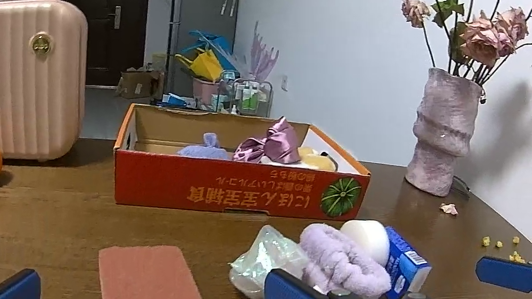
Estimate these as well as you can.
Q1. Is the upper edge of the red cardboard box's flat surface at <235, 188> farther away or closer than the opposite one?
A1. closer

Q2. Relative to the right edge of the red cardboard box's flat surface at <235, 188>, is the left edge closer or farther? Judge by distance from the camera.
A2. closer

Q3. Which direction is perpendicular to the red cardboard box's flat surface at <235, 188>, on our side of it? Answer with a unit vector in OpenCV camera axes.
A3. (0.25, 0.40, -0.88)

